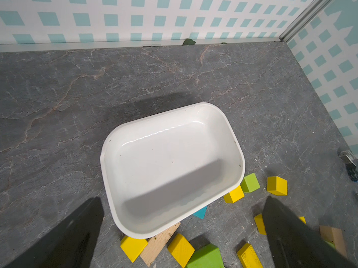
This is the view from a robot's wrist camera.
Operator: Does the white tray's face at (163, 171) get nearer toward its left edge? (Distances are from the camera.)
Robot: Yes
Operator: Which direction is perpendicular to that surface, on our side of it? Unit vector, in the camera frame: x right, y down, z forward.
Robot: [0.27, -0.31, -0.91]
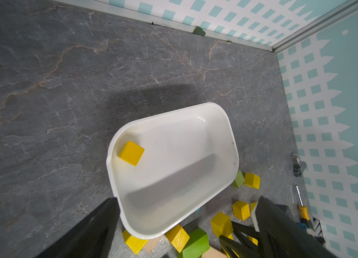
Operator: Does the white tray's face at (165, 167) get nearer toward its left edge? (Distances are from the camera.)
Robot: Yes
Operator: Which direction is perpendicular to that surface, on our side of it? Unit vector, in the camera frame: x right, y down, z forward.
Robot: [0.46, -0.13, -0.88]
